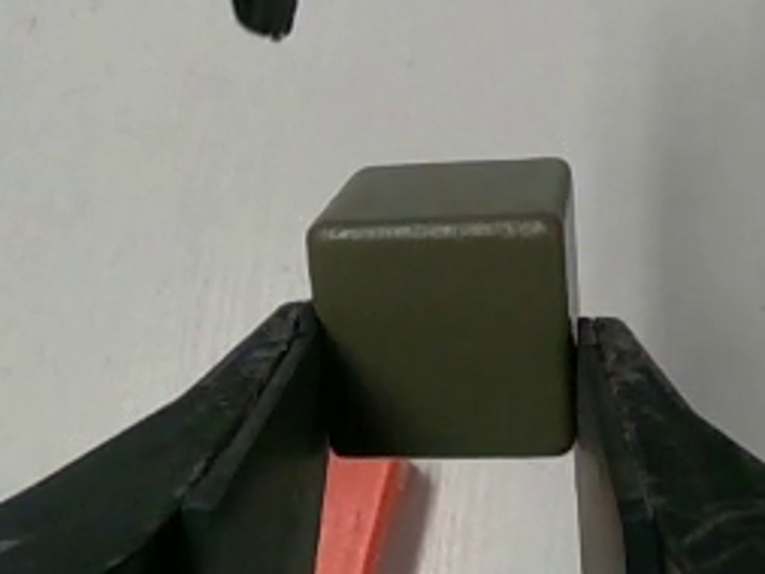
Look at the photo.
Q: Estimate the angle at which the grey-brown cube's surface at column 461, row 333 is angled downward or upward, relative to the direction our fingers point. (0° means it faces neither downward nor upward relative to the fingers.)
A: 37° up
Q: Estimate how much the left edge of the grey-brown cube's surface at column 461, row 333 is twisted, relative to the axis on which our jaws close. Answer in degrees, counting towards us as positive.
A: -4
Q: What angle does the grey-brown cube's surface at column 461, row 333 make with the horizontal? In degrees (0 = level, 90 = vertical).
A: 38°
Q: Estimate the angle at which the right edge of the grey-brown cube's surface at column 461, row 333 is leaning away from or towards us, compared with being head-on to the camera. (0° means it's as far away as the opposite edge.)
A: 7° towards
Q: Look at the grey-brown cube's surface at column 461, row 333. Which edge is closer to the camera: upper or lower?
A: Upper
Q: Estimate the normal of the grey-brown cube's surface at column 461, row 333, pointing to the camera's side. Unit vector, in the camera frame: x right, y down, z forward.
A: [-0.17, 0.30, -0.94]
